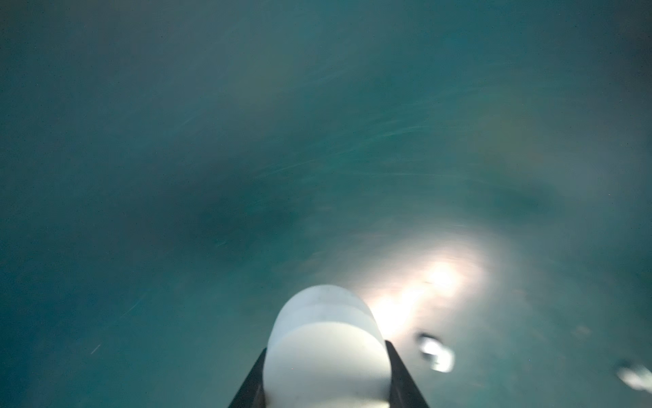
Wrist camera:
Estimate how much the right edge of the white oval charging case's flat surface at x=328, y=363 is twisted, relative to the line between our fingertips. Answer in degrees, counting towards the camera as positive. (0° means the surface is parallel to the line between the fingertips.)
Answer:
-4
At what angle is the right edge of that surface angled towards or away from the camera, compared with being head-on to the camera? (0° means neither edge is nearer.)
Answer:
7 degrees away
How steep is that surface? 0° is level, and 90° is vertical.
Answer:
2 degrees
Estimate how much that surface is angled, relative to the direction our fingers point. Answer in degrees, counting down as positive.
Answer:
-21
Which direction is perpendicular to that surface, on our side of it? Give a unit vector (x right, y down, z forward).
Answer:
(0.09, 0.03, -1.00)
